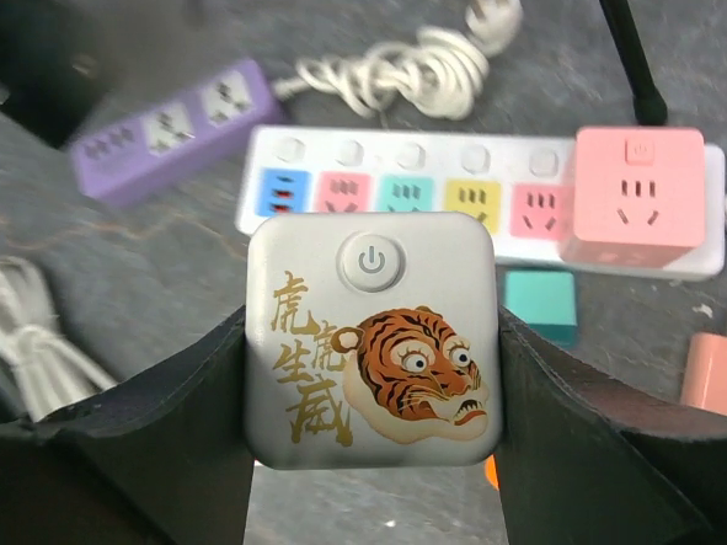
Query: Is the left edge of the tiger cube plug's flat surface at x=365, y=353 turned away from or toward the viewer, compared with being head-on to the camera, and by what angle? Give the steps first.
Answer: Normal (right, down, forward): [-0.03, -0.18, -0.98]
Result: Away by 1 degree.
